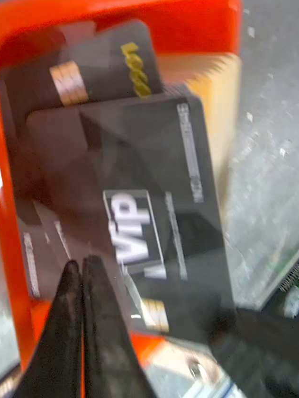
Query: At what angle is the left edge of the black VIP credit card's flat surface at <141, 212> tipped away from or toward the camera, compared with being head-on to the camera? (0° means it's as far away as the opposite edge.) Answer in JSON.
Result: {"direction": "away", "degrees": 11}
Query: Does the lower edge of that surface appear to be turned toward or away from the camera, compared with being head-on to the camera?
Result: Away.
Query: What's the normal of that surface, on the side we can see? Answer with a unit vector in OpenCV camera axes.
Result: x=-0.13, y=0.56, z=-0.82
